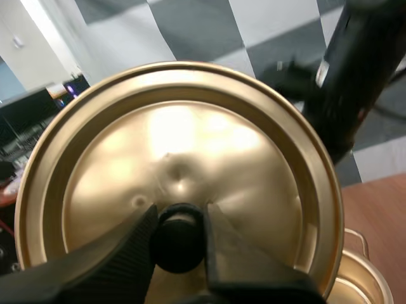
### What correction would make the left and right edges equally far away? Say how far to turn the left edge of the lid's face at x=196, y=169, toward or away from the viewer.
0 deg

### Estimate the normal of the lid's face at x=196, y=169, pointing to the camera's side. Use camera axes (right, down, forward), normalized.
x=0.03, y=-0.13, z=-0.99

